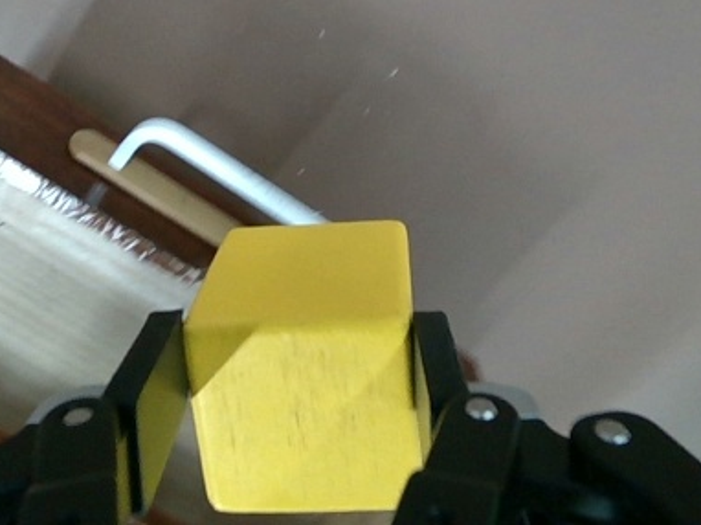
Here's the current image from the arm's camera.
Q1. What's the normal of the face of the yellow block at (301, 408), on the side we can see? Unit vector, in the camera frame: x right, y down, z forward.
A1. (-0.06, 0.45, -0.89)

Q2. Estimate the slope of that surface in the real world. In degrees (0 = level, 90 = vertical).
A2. 7°

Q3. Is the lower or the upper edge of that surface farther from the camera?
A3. The lower edge

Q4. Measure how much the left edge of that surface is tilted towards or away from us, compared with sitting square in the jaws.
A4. 4° away from us

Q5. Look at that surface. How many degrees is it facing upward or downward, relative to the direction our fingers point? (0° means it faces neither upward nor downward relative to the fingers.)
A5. 6° downward

